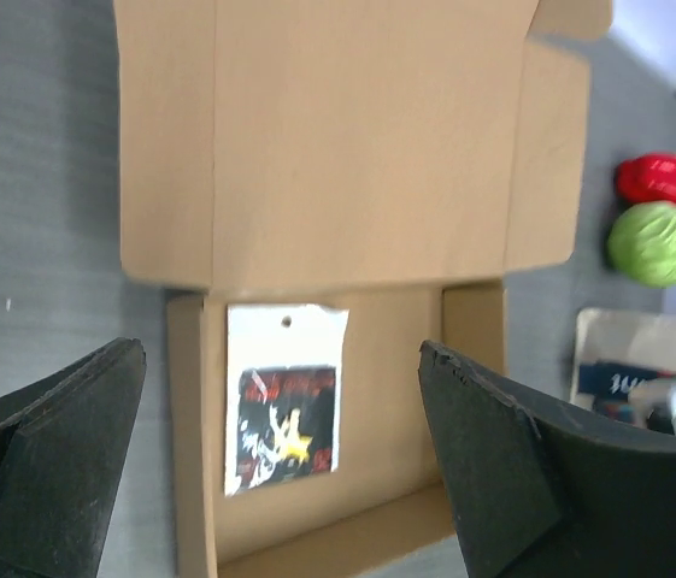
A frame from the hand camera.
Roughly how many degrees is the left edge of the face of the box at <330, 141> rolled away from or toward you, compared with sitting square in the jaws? 31° toward me.
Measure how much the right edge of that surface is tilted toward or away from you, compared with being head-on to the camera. 37° away from me.
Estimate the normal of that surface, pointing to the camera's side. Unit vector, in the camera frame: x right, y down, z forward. x=0.61, y=0.15, z=-0.78
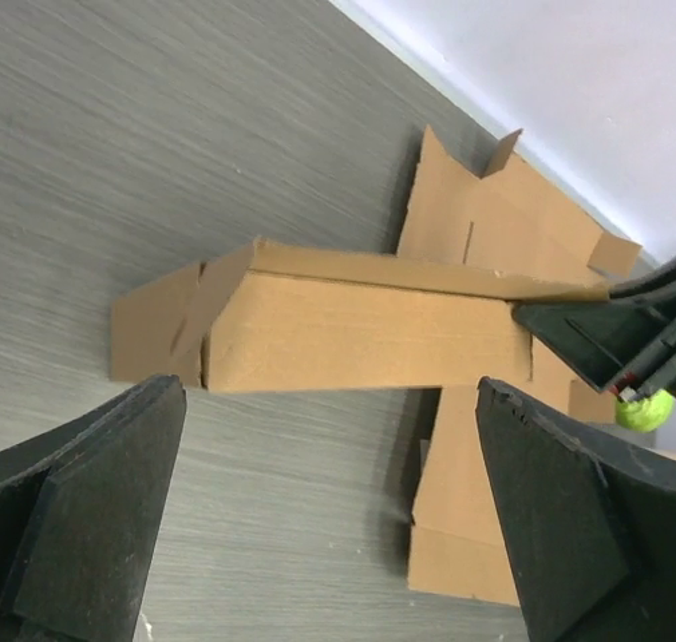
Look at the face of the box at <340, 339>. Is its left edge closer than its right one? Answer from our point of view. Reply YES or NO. YES
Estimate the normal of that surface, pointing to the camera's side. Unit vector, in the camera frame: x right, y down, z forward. x=0.59, y=-0.05, z=-0.81
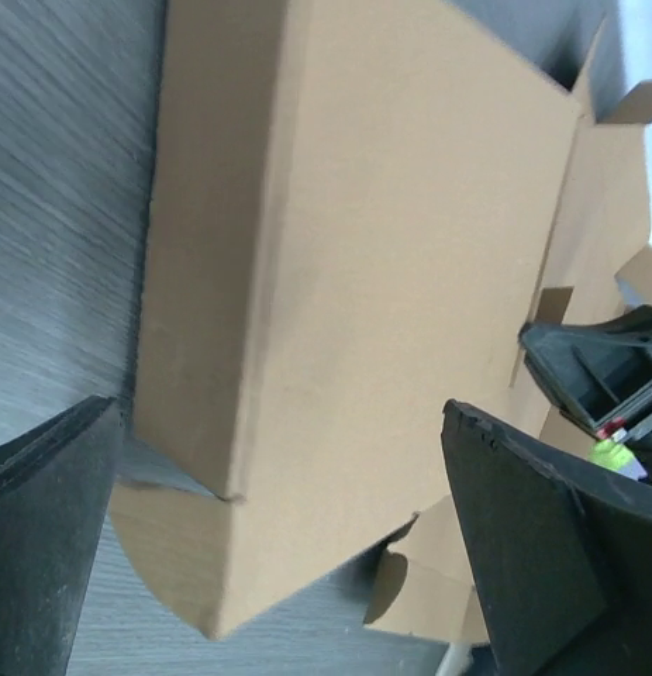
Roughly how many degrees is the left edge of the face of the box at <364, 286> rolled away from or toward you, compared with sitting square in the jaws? 46° toward me.
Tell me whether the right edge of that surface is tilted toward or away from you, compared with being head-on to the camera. Away from me.
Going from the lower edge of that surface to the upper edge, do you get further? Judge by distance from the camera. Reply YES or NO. NO
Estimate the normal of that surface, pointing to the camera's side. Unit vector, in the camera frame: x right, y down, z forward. x=0.77, y=0.25, z=-0.59
